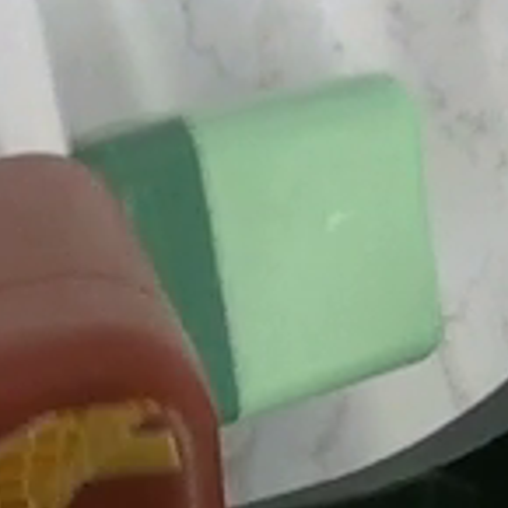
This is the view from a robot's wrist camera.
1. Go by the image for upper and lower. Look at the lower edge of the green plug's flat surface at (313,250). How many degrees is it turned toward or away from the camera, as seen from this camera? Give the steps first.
Normal (right, down, forward): [0.53, 0.06, -0.85]
Result: 4° away from the camera
